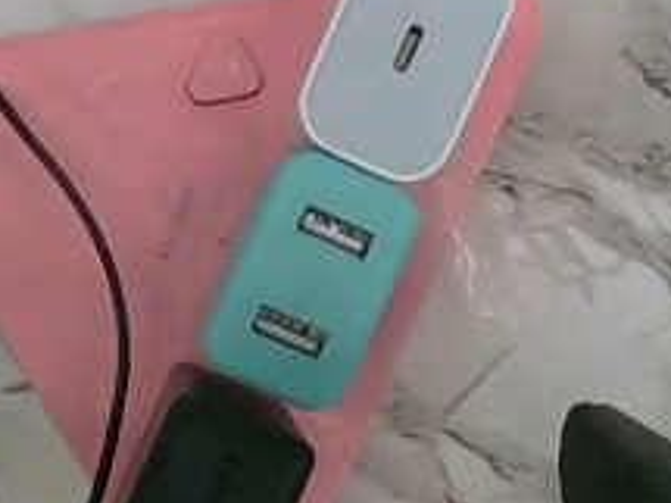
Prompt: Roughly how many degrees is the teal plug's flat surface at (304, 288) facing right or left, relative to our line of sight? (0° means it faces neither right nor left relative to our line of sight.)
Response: 2 deg right

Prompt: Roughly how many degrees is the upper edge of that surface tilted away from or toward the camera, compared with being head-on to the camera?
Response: 1 deg toward the camera

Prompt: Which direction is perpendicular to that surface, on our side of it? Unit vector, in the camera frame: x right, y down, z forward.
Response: (0.06, -0.01, -1.00)

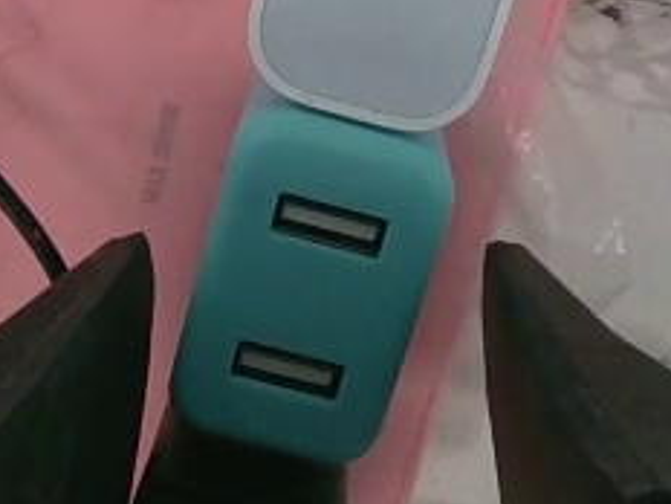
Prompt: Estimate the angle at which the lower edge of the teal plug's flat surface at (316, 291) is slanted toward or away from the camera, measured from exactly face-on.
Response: 20 deg away from the camera

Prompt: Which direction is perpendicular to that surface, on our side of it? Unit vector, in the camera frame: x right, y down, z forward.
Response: (-0.07, 0.31, -0.95)

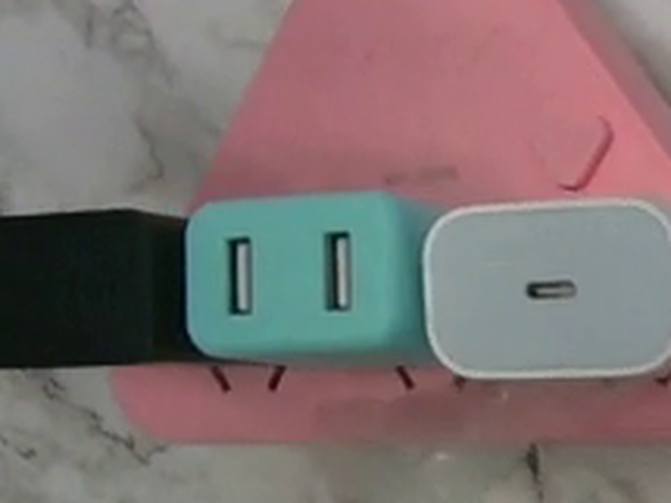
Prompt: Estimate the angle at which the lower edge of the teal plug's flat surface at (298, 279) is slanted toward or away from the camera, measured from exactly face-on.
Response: 7 deg toward the camera

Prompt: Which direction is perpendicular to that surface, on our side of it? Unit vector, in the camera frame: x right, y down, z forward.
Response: (-0.53, -0.12, -0.84)

